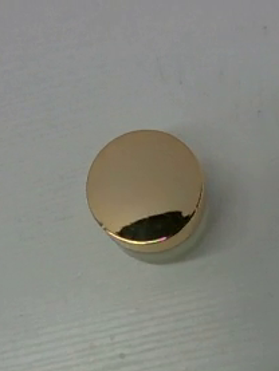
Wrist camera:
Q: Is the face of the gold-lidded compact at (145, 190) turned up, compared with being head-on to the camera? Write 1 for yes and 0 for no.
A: 1
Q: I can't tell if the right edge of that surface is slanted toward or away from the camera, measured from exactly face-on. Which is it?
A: Toward the camera.
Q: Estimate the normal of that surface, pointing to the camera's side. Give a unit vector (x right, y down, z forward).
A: (-0.18, -0.28, -0.94)
